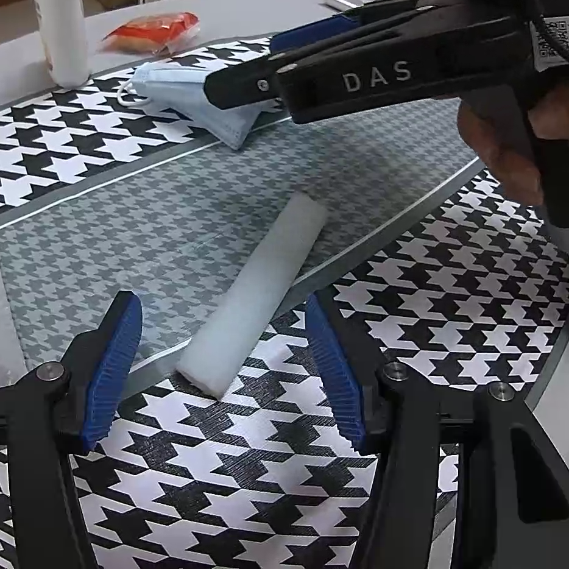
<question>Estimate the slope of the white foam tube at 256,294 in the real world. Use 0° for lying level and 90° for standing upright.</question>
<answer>0 degrees</answer>
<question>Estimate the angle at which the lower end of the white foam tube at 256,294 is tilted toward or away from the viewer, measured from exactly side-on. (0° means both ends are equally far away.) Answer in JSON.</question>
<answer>{"direction": "toward", "degrees": 31}</answer>
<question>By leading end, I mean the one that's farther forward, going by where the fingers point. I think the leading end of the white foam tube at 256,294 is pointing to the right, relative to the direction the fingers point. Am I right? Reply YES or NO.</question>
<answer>YES</answer>
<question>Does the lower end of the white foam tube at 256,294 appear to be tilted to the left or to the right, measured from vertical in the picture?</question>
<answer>left</answer>
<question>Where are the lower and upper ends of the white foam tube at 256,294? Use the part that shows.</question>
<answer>194,385 and 313,200</answer>
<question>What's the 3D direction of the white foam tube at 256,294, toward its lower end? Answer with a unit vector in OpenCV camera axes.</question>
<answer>x=-0.42, y=0.74, z=-0.53</answer>
